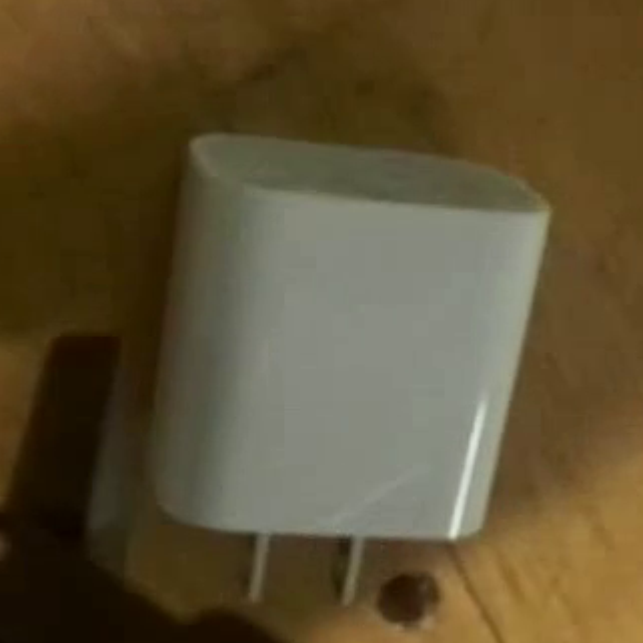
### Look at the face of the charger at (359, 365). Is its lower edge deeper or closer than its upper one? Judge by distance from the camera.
Deeper

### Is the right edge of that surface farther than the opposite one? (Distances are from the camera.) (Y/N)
Y

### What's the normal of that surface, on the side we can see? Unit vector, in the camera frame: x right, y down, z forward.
[0.16, 0.29, -0.94]

